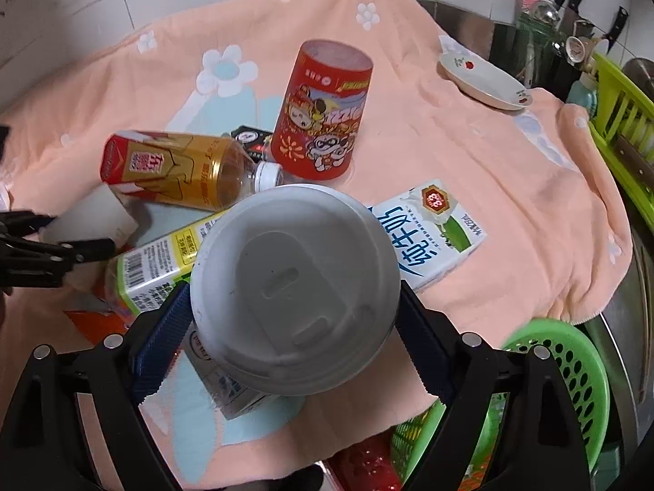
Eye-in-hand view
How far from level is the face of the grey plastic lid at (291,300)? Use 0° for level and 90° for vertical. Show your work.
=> Normal (right, down, forward): x=0.01, y=-0.28, z=-0.96
Up: x=0.00, y=-0.51, z=-0.86
Result: 14 degrees
